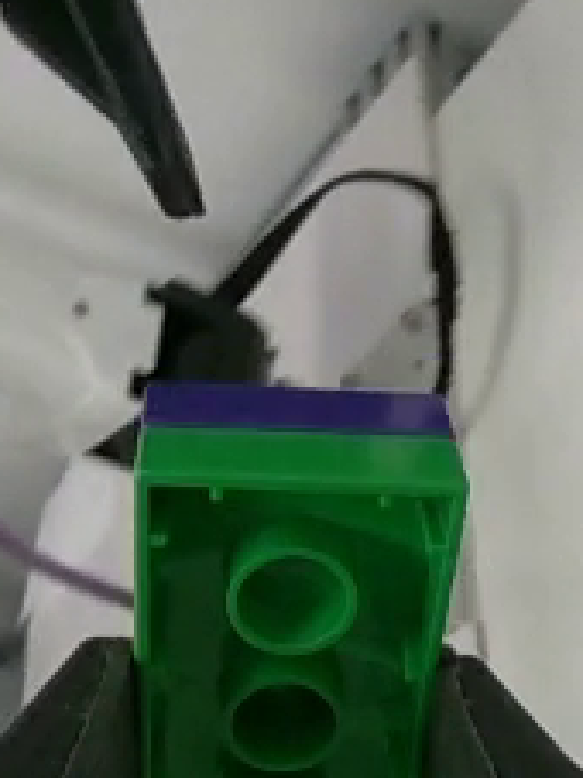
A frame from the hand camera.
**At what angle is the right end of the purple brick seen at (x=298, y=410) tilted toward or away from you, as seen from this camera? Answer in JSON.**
{"direction": "away", "degrees": 1}

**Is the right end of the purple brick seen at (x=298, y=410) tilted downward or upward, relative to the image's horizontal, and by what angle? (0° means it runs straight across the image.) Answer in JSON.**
{"direction": "down", "degrees": 2}

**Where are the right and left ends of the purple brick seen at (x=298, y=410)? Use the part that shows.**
(x=451, y=416) and (x=145, y=404)

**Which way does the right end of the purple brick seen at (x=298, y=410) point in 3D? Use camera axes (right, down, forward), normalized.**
x=1.00, y=0.04, z=0.01

